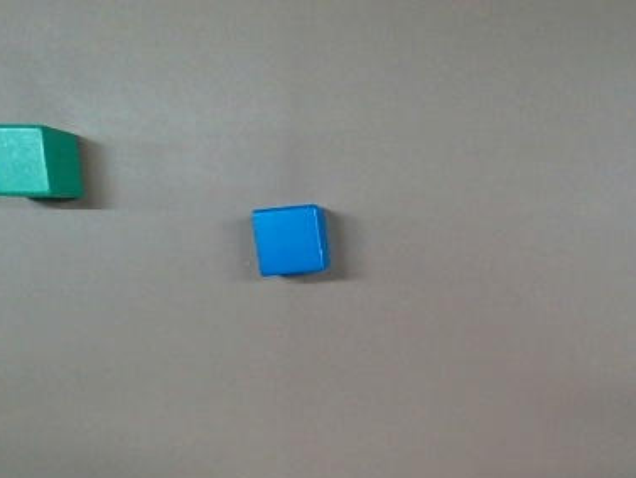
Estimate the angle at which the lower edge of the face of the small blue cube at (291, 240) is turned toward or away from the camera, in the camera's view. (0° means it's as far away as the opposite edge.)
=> 1 deg away from the camera
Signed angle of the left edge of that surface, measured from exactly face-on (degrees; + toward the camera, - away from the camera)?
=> -11
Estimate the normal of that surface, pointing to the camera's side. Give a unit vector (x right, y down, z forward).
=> x=-0.15, y=0.02, z=-0.99
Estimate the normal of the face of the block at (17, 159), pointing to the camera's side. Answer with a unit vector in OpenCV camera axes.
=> x=-0.13, y=-0.01, z=-0.99
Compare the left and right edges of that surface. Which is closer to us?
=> The right edge
